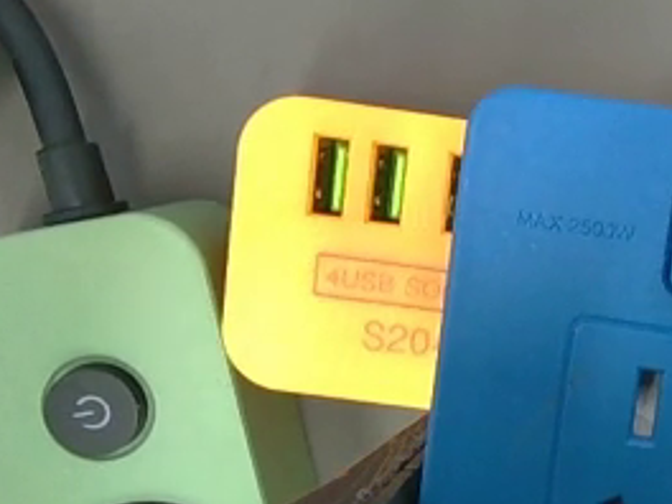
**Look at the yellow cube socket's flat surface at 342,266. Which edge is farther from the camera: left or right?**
left

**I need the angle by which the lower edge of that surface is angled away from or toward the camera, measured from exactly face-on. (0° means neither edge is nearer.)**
4° away

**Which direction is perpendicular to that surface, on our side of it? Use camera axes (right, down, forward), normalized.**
[-0.24, 0.06, -0.97]

